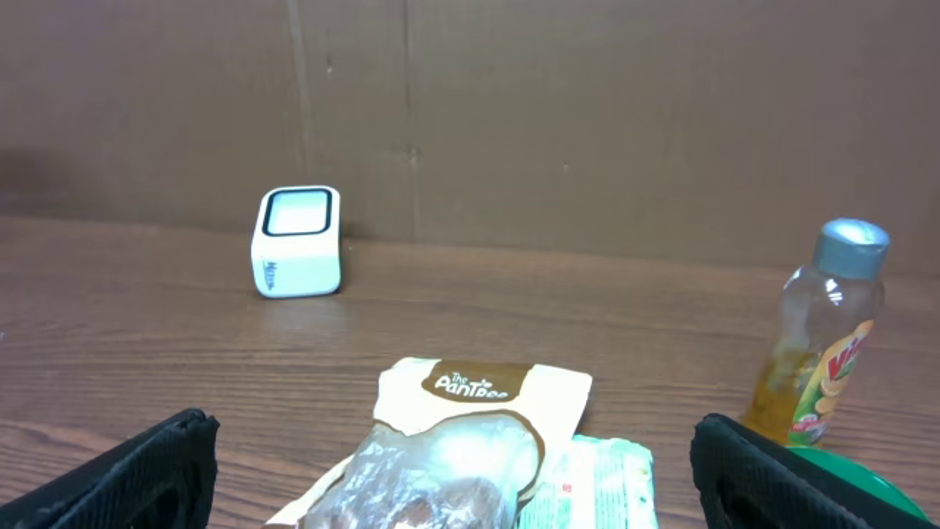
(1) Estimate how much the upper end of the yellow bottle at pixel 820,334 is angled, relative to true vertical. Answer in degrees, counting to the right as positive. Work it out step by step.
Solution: Ends: upper 863,220; lower 779,443
Axis, lower to upper (right, down, forward): x=0.08, y=-0.93, z=-0.35
Up: x=0.01, y=-0.90, z=-0.44
Result: 0
